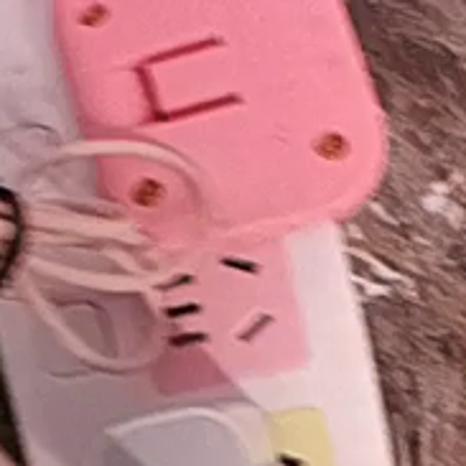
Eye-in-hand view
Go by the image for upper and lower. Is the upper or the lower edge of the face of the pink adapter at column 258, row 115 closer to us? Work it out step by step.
Normal (right, down, forward): x=-0.09, y=-0.08, z=-0.99
Result: lower

